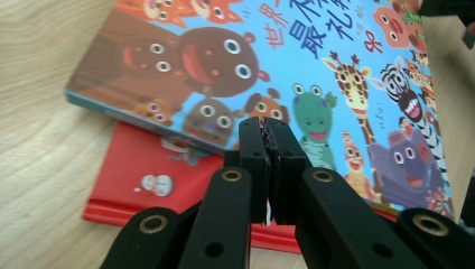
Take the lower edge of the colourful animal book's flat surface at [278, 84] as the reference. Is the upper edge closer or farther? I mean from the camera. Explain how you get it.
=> Normal (right, down, forward): (0.39, -0.30, -0.87)
Result: Farther.
